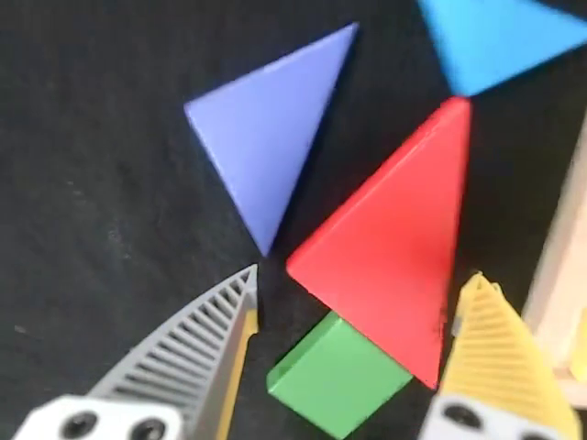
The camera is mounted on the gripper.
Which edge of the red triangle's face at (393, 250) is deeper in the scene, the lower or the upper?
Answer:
lower
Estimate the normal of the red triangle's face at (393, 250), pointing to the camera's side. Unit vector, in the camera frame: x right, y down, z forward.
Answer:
x=0.05, y=0.40, z=-0.92
